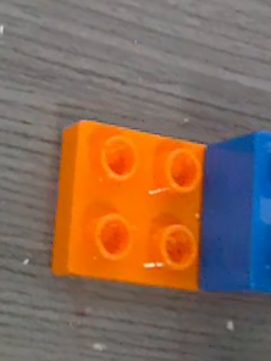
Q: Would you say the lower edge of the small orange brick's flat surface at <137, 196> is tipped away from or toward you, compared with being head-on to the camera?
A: toward me
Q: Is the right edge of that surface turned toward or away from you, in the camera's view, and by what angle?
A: away from me by 29 degrees
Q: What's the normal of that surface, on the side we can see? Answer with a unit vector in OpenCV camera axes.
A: [0.49, -0.14, -0.86]
